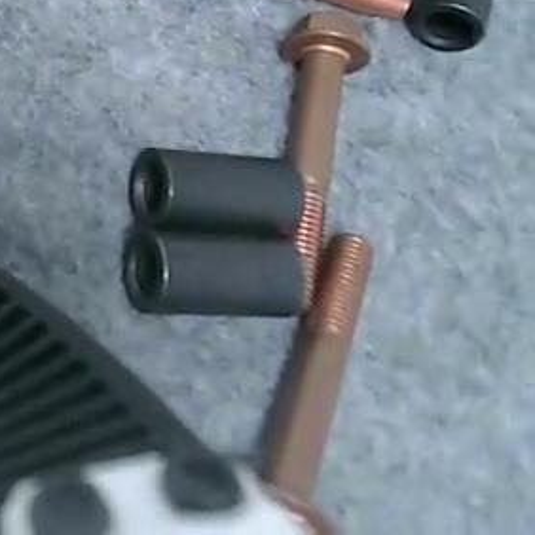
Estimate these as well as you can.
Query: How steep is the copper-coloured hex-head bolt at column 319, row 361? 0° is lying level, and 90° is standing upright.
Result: 2°
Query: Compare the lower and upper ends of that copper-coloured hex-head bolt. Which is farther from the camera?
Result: the upper end
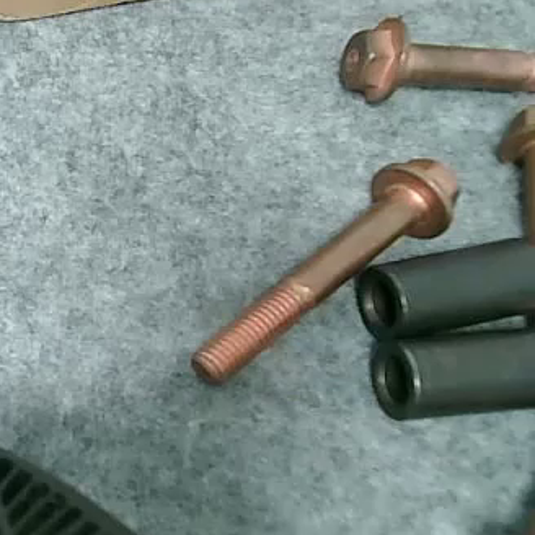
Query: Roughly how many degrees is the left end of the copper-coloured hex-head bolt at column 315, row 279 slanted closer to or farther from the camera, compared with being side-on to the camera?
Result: 30° closer to the camera
